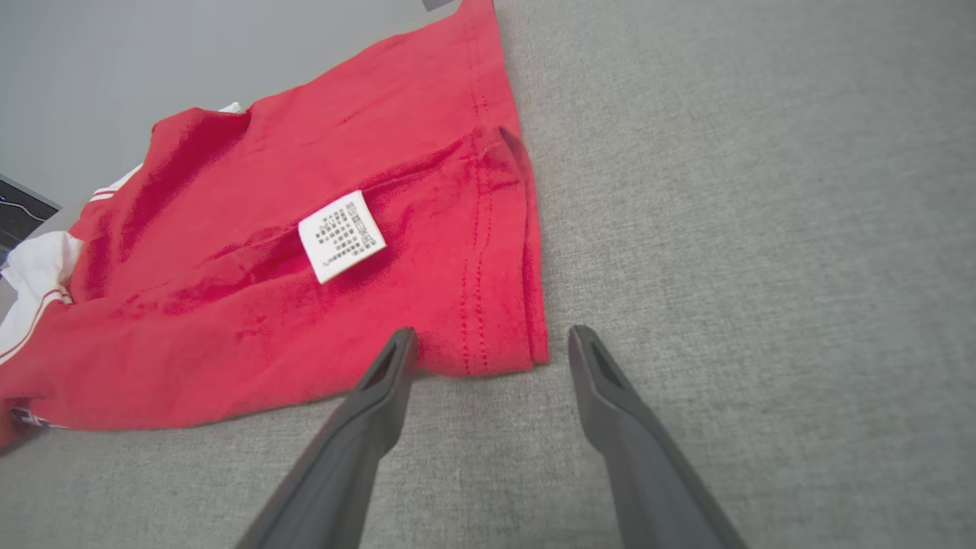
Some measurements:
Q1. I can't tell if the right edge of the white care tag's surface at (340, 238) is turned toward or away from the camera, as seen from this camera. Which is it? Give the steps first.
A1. Normal (right, down, forward): x=-0.21, y=-0.35, z=-0.91
Result: Toward.

